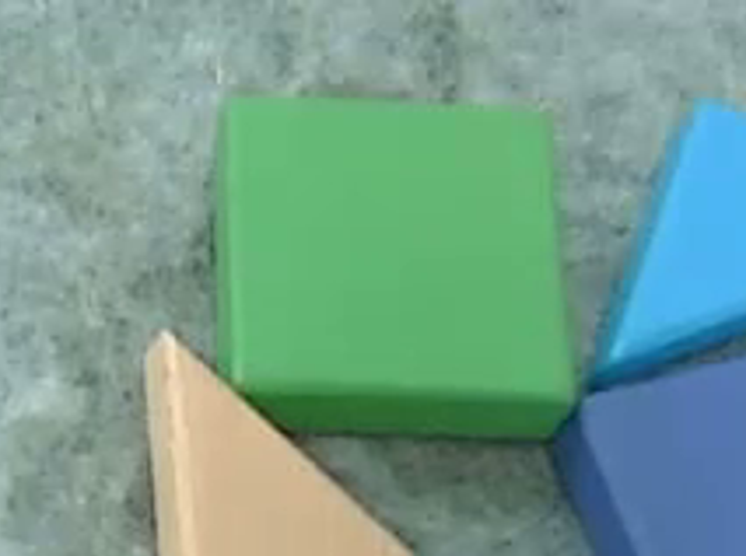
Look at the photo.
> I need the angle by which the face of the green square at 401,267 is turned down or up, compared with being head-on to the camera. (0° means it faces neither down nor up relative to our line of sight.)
34° up.
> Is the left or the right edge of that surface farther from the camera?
Right.
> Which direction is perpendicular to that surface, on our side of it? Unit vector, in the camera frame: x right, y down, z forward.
[0.24, -0.54, -0.80]
